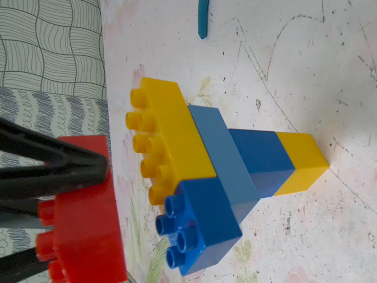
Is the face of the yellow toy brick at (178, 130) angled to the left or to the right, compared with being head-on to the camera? right
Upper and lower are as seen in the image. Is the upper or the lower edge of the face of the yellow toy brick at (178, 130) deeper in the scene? upper
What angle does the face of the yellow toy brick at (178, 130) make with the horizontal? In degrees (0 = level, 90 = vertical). 86 degrees
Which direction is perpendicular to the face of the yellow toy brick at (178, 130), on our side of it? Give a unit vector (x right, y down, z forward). x=0.24, y=-0.66, z=-0.71
